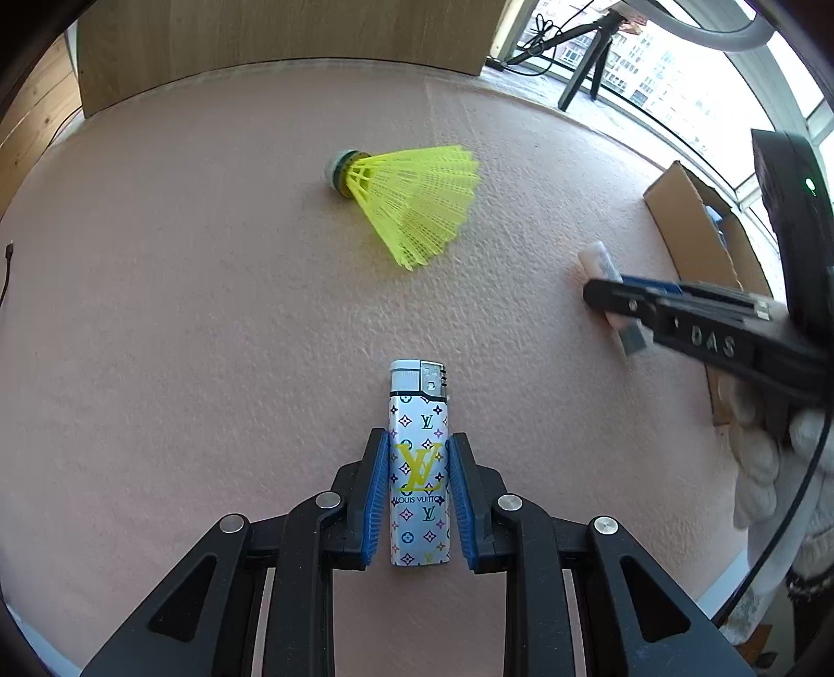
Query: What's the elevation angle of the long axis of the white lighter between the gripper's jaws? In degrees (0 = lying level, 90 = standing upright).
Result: 2°
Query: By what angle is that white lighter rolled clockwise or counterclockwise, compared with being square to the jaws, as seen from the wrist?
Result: 1° counterclockwise
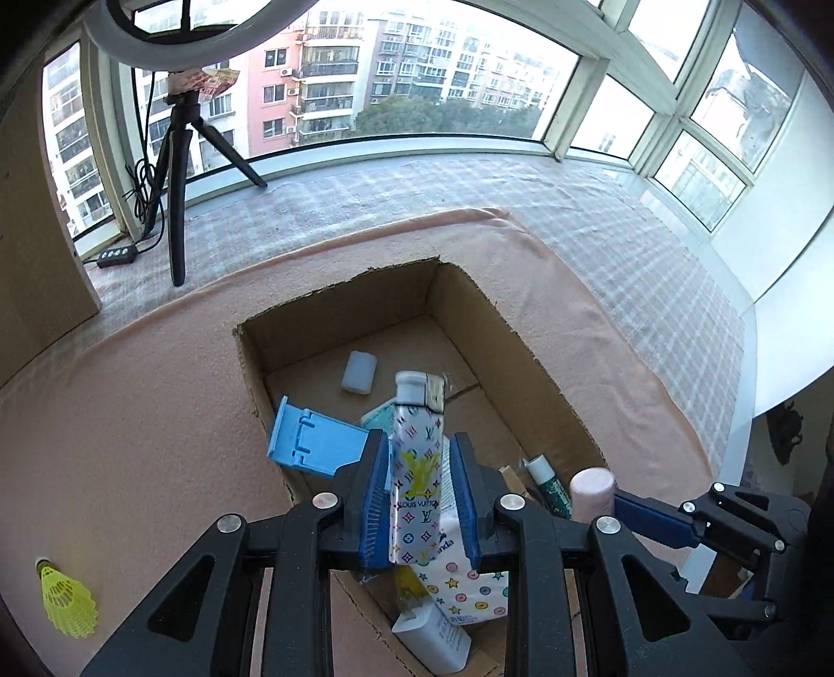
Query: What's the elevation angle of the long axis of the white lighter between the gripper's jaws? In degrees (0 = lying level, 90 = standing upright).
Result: 21°
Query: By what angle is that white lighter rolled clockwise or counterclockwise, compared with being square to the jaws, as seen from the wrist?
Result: 2° clockwise
